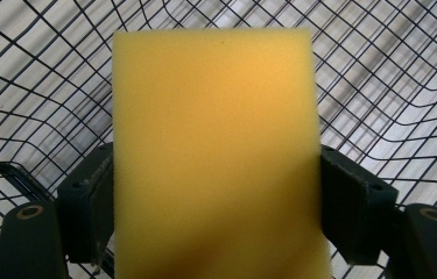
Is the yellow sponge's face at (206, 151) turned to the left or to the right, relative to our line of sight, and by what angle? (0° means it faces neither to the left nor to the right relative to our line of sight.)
to the right by 6°
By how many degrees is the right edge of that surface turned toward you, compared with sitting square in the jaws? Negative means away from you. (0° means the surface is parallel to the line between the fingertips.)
-2
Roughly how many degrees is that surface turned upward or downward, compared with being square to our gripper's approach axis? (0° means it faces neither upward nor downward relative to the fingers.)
upward by 19°
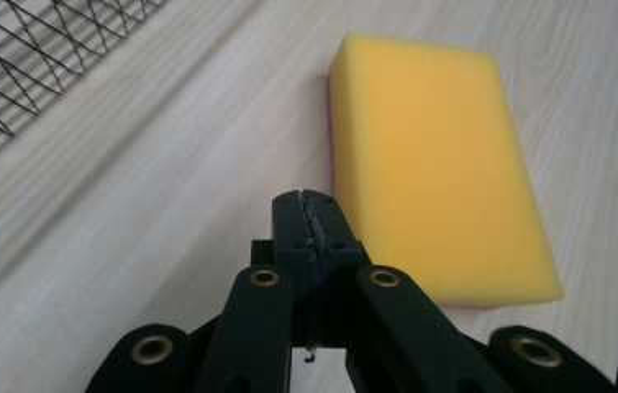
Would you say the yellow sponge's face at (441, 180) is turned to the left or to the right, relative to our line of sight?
to the right
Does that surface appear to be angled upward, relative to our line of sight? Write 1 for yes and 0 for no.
1
